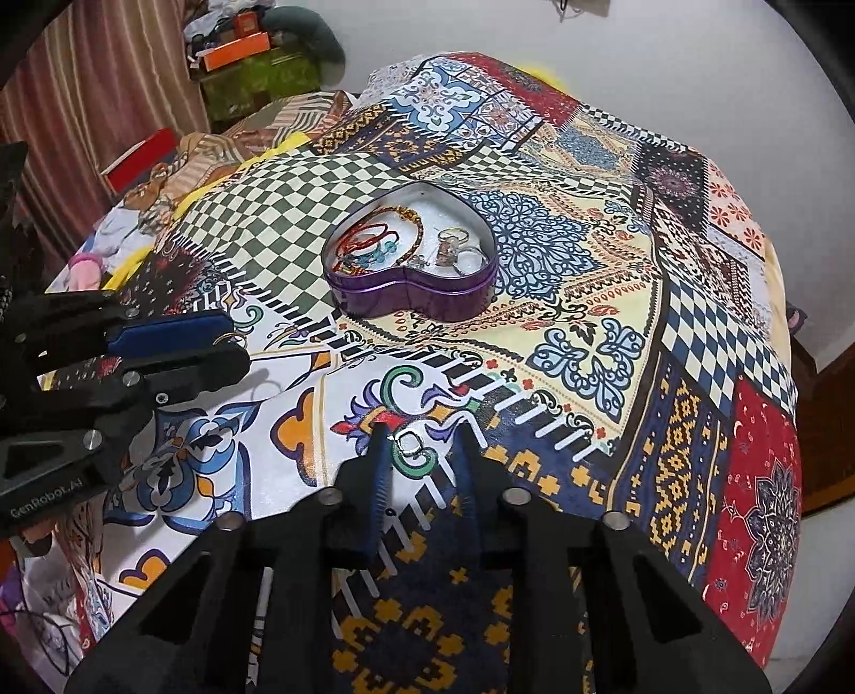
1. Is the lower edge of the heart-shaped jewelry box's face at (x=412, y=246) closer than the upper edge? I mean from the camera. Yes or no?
yes
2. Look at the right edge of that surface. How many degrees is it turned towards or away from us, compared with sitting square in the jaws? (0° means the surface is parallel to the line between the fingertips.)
7° towards
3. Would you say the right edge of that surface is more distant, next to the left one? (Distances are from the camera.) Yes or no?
no
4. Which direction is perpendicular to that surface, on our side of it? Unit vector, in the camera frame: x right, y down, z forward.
[-0.09, -0.52, -0.85]
